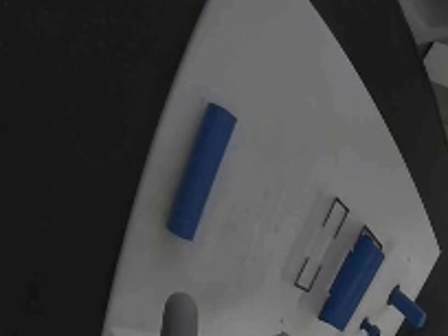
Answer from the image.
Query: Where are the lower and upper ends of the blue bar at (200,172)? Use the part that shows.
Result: (178,236) and (223,108)
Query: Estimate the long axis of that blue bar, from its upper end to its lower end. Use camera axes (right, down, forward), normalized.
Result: (-0.41, 0.91, -0.02)
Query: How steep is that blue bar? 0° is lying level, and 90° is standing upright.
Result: 0°
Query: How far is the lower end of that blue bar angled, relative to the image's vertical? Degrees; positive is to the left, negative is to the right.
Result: 19
